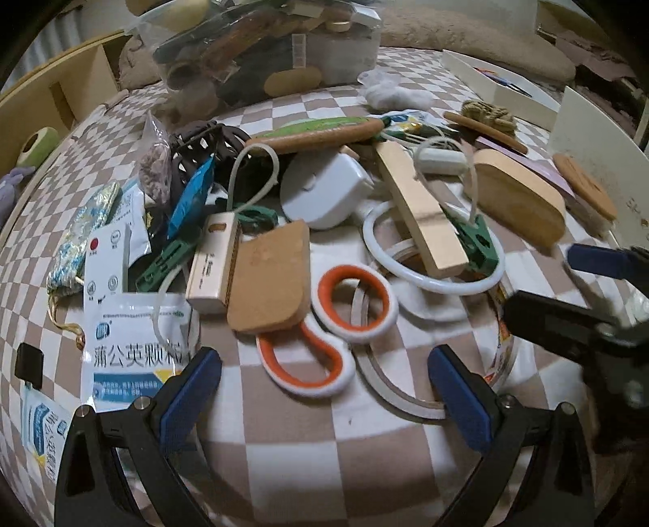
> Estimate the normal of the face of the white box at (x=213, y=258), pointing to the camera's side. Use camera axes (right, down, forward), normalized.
x=0.04, y=-0.56, z=-0.83
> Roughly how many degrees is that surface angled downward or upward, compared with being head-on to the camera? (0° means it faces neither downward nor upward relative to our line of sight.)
37° up.
